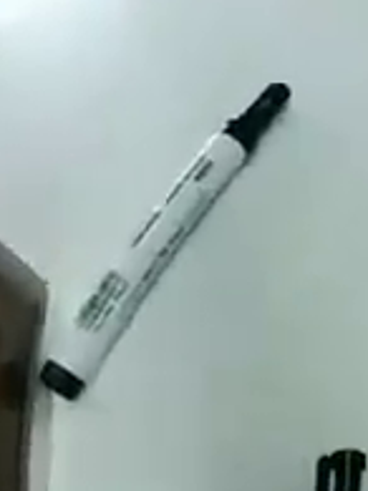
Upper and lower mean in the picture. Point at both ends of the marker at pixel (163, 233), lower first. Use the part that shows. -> (58, 394) and (284, 85)
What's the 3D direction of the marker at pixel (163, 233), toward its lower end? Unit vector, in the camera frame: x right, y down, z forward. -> (-0.56, 0.79, -0.25)
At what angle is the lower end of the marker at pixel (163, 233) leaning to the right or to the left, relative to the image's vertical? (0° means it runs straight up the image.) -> To the left by 36°.
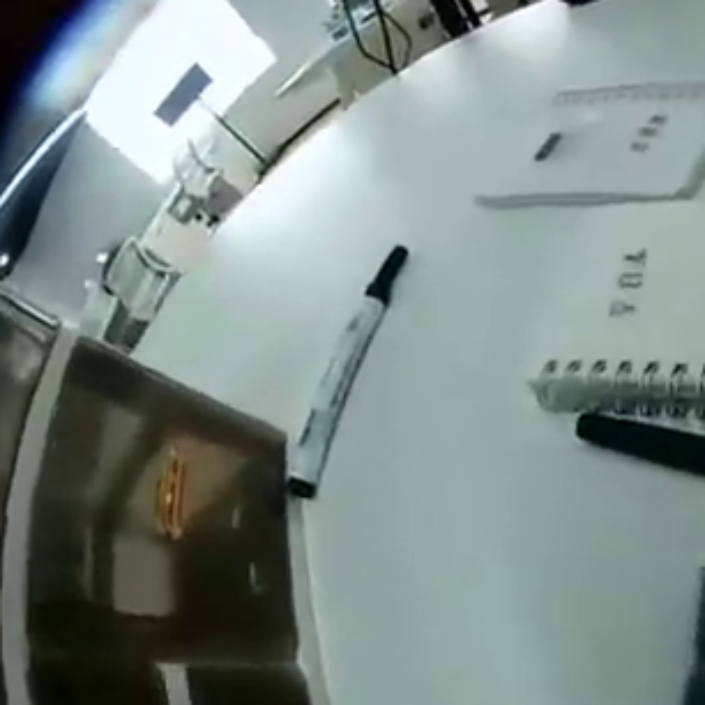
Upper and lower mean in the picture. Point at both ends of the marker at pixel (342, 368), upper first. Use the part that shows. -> (405, 248) and (296, 496)
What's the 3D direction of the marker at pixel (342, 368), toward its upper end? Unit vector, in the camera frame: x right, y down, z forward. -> (0.40, -0.88, 0.24)
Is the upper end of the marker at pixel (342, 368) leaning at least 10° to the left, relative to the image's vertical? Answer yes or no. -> No.
